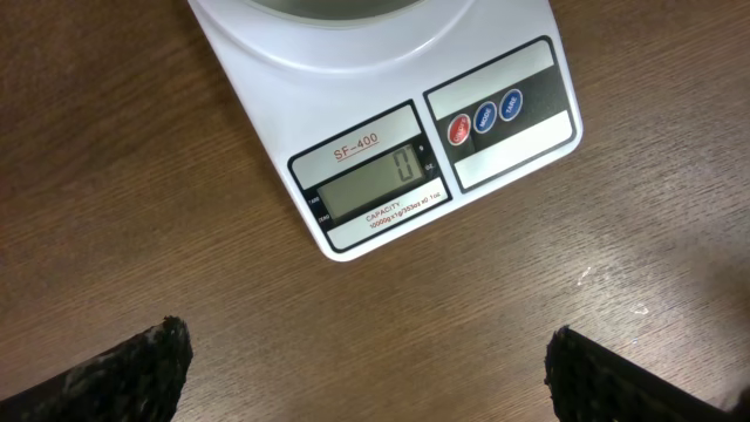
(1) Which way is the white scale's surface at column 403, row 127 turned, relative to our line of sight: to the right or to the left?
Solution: Right
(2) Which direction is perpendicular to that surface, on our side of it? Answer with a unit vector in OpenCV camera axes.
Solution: (0.13, 0.27, -0.95)
